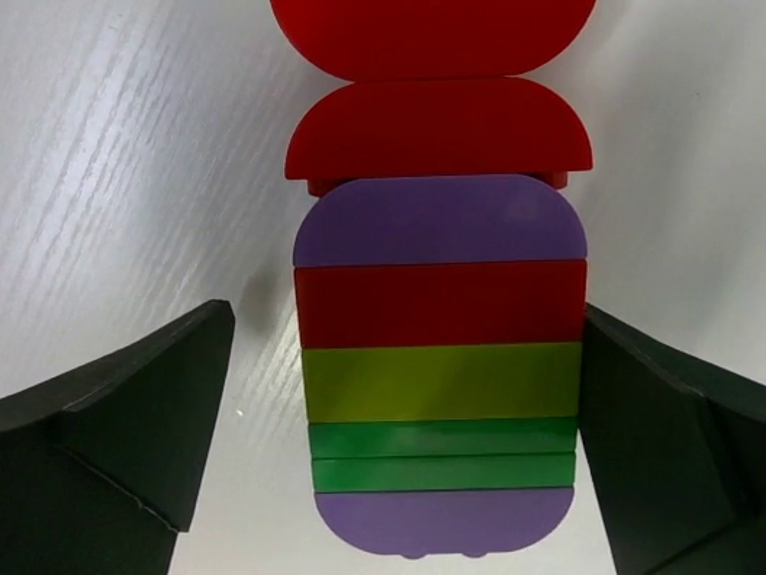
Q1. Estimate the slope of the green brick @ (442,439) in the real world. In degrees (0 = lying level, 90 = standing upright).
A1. 0 degrees

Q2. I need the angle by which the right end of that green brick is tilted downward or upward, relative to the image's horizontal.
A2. 1 degree up

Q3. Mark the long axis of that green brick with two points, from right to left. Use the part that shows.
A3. (578,436) and (309,440)

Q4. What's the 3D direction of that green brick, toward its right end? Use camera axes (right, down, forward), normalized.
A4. (1.00, -0.01, -0.05)

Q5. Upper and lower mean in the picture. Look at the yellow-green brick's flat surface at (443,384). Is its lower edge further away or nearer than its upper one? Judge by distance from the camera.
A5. further away

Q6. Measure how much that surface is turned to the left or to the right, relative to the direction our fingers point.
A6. 2 degrees left

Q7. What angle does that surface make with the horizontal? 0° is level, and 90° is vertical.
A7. 2 degrees

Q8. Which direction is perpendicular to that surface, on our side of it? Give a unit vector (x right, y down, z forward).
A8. (-0.05, 0.33, -0.94)

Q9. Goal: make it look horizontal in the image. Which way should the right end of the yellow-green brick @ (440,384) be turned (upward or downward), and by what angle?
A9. 0 degrees

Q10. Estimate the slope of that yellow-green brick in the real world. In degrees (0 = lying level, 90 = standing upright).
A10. 1 degree

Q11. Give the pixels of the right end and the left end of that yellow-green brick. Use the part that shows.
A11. (583,384) and (301,384)

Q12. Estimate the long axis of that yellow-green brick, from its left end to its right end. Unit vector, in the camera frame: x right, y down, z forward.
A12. (1.00, 0.00, -0.05)

